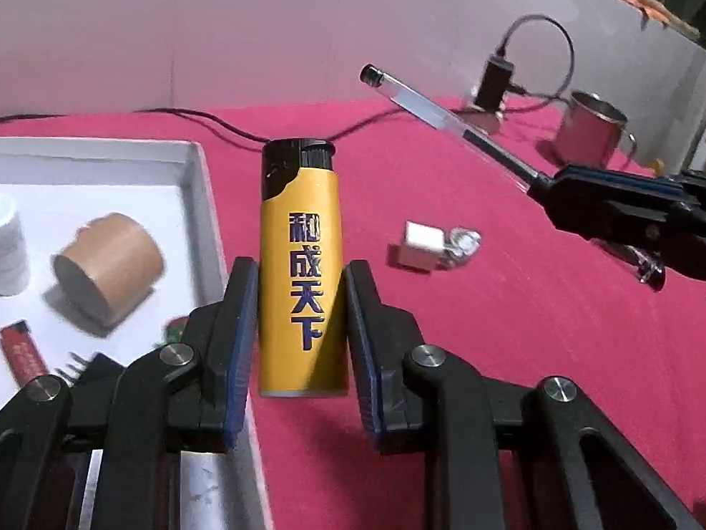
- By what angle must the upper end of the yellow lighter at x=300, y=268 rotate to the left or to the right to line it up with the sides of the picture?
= turn it right by 1°
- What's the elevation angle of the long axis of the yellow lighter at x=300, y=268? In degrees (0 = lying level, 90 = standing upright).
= 24°
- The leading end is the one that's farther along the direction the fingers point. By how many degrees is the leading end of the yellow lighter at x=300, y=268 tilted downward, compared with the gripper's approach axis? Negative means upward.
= -43
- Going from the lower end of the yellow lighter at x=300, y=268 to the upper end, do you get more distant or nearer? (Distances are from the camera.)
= more distant
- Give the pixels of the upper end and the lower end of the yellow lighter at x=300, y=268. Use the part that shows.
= x=298, y=138 and x=301, y=397
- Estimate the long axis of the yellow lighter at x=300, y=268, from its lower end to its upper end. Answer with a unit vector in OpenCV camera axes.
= [-0.06, -0.94, 0.33]
